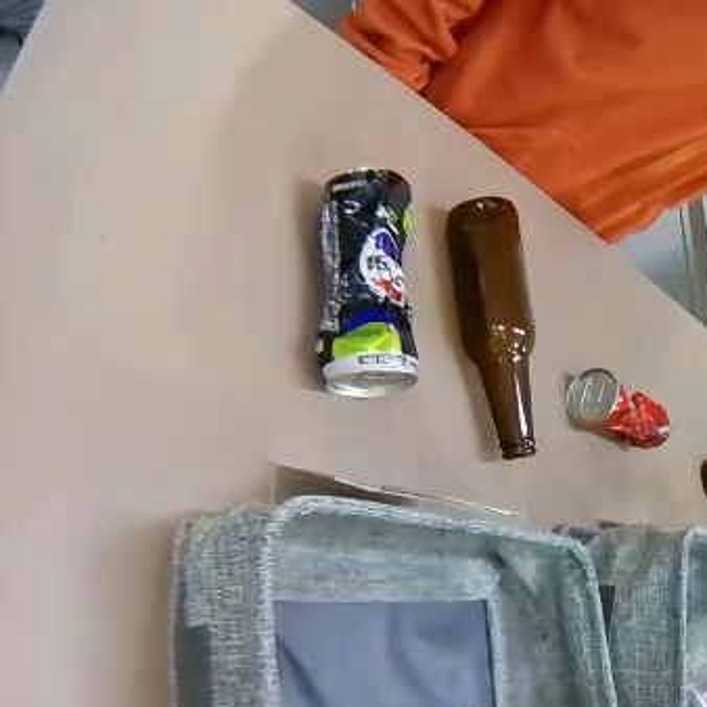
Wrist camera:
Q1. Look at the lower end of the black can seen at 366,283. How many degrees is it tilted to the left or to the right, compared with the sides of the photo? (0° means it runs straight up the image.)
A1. Right by 1 degree.

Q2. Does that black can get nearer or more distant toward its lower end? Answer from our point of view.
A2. Nearer.

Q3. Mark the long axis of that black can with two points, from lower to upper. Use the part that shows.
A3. 370,396 and 367,170

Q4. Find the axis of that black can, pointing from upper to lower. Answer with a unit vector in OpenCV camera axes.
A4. x=0.05, y=0.96, z=-0.28

